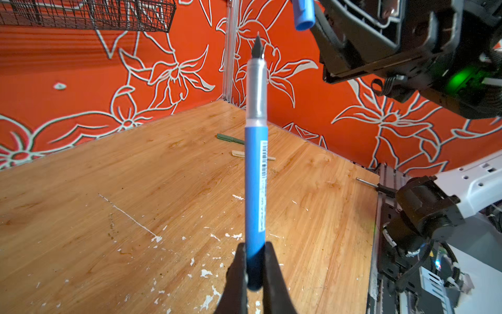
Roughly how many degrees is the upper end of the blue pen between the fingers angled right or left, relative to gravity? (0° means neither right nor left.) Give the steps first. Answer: Ends: upper (257, 34); lower (254, 290)
Axis, lower to upper (right, down, forward): x=0.01, y=-0.99, z=-0.12
Up: x=0.14, y=-0.78, z=-0.61
Result: 13 degrees left.
